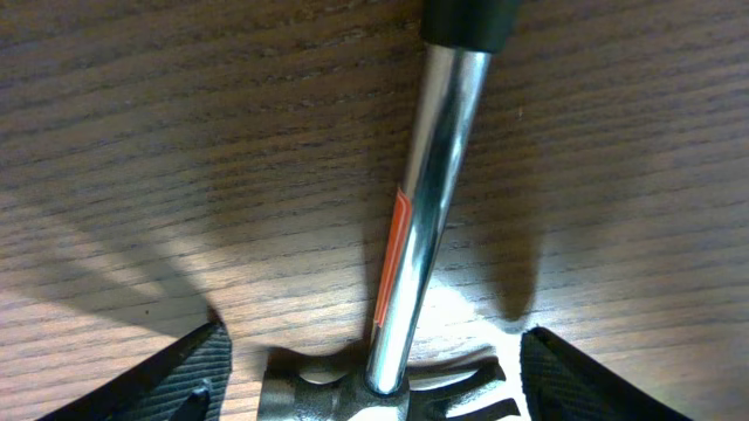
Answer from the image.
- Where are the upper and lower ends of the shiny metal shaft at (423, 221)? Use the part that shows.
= (461, 48) and (383, 394)
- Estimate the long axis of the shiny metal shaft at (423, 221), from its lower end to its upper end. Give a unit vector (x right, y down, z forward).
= (0.12, -0.85, -0.52)
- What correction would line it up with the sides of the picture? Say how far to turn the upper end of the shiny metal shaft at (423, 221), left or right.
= Turn it left by 13°
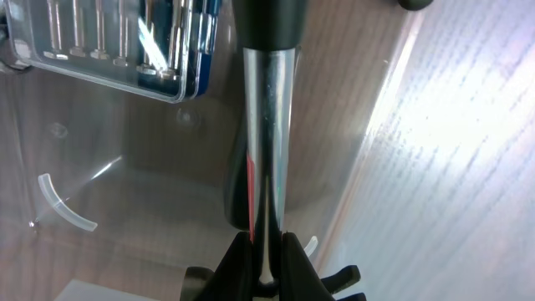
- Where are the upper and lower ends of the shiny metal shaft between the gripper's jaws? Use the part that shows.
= (269, 49) and (266, 284)
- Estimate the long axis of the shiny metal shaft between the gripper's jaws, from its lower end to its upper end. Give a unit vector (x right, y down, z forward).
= (0.01, -0.90, -0.43)
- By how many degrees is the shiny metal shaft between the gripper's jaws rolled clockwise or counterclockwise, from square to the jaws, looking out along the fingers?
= 0°
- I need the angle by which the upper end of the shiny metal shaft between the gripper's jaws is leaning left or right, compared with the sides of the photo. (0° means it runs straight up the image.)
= Right by 1°
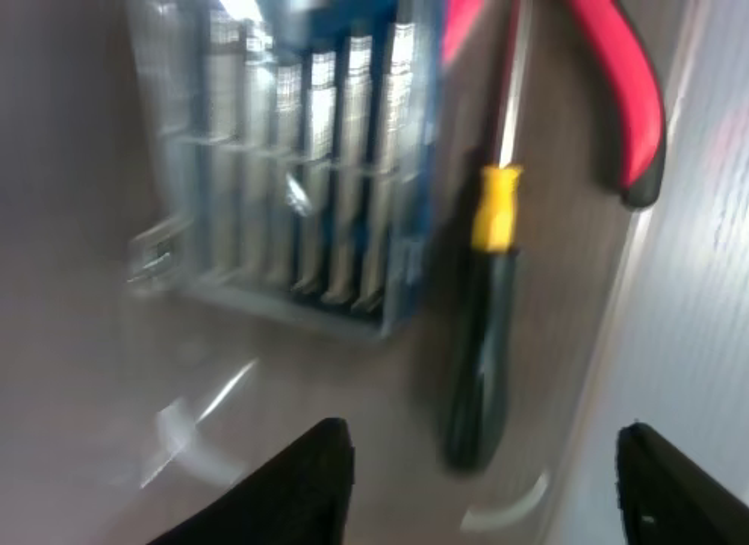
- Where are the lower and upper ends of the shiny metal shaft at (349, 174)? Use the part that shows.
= (338, 303) and (362, 34)
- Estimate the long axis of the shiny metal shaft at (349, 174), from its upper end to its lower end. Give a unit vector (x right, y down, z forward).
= (-0.10, 0.91, 0.40)
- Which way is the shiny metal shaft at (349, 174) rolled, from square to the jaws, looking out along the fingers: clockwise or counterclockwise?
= Clockwise
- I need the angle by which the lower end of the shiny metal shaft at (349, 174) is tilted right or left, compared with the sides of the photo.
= Left by 5°
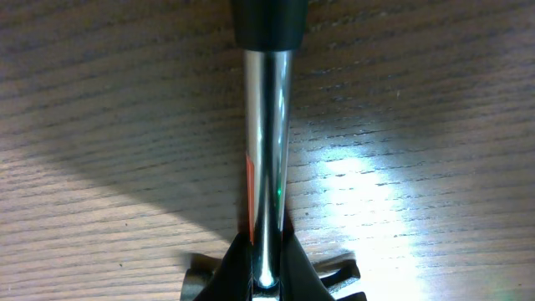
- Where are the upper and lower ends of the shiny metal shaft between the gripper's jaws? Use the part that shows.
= (268, 50) and (265, 288)
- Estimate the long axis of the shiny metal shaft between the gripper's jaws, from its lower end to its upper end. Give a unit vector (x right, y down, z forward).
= (0.01, -0.84, -0.54)
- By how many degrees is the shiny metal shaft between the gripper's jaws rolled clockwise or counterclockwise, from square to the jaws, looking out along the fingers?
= 0°
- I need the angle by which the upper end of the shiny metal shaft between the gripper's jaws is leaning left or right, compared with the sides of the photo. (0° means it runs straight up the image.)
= Right by 1°
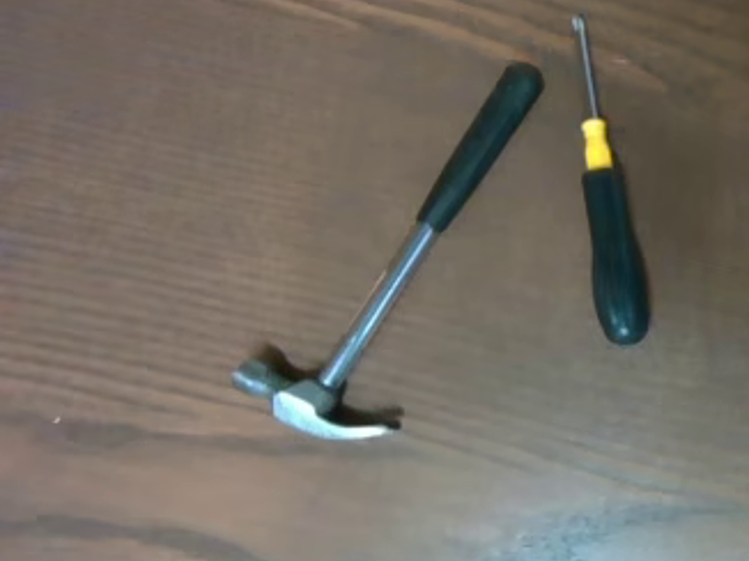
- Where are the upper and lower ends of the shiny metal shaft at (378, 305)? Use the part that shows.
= (429, 226) and (326, 387)
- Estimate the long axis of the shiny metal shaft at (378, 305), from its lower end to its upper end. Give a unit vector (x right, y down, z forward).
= (0.51, -0.86, -0.04)
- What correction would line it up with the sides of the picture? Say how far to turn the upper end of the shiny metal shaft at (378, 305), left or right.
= Turn it left by 33°
